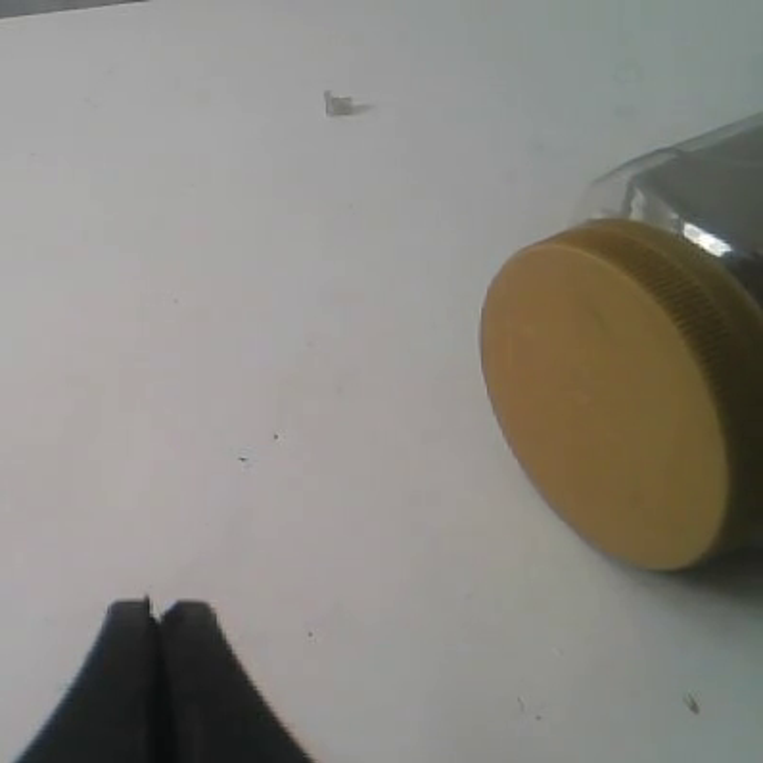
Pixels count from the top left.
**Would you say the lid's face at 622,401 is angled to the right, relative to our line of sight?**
nope

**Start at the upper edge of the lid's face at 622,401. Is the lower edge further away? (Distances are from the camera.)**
yep

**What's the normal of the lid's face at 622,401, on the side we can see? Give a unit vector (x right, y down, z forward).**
(-0.84, 0.29, -0.46)

